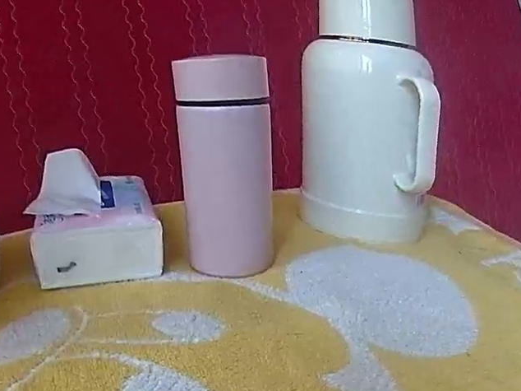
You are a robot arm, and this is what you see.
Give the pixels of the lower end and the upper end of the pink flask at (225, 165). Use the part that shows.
(226, 277) and (220, 54)
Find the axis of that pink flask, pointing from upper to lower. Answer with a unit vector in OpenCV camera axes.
x=-0.03, y=0.96, z=0.27
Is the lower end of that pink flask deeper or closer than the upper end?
Deeper.
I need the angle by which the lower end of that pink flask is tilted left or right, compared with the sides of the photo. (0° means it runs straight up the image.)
Right by 1°.
